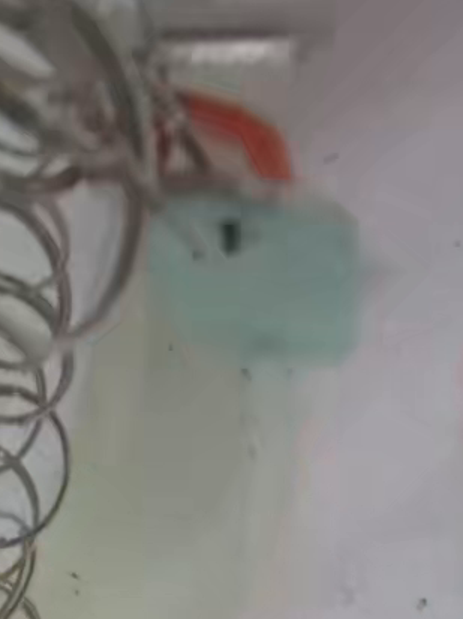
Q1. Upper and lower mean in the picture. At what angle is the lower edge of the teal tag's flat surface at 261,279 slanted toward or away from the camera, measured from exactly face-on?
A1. 17 degrees away.

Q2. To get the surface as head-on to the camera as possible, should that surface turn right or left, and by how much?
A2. Turn it 34 degrees right.

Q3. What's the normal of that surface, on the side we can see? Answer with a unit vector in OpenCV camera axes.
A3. x=-0.57, y=0.27, z=-0.78

